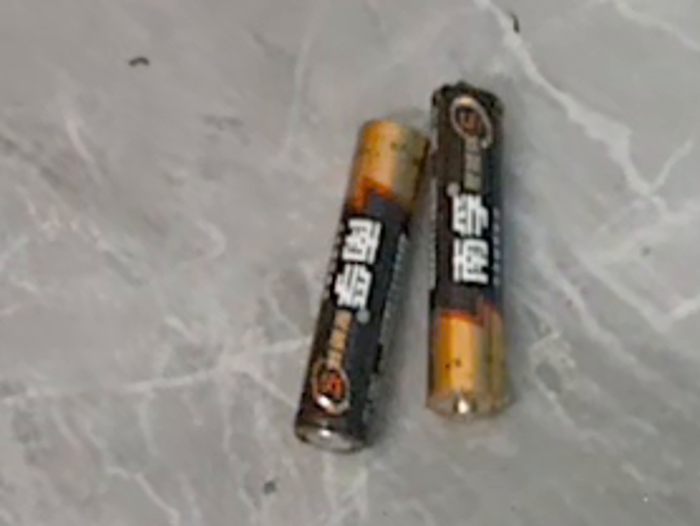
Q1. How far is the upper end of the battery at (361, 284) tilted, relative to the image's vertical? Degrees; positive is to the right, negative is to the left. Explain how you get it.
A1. Ends: upper (396, 120); lower (326, 447)
Result: 12

